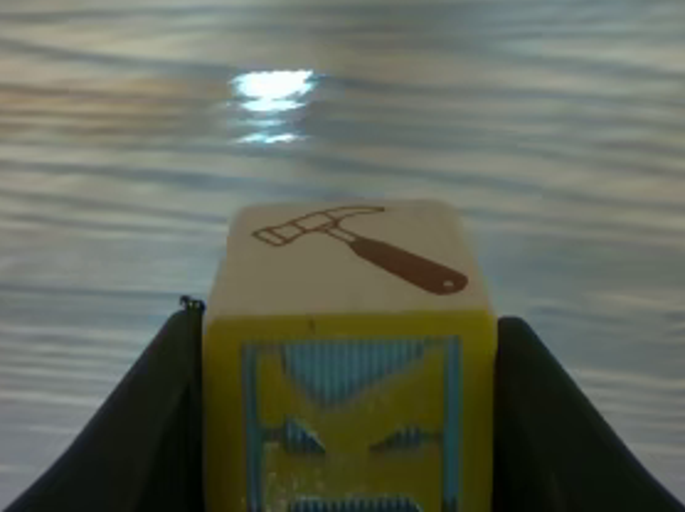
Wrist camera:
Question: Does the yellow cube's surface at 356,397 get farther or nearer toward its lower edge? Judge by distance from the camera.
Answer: Farther

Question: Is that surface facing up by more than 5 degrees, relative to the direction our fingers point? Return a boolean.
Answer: True

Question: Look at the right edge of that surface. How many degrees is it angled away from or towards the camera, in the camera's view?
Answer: 3 degrees away

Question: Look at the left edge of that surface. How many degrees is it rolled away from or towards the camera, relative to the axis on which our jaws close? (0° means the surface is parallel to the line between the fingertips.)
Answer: 4 degrees towards

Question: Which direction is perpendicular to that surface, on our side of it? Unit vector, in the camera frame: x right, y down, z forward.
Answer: (0.02, 0.27, -0.96)

